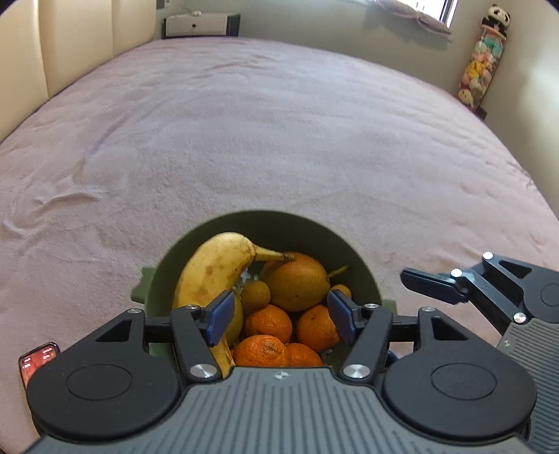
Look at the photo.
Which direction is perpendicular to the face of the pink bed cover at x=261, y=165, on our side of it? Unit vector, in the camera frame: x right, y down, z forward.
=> (0.13, -0.64, -0.76)
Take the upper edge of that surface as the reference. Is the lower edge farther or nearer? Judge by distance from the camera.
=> nearer
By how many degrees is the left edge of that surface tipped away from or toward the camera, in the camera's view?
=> 8 deg toward
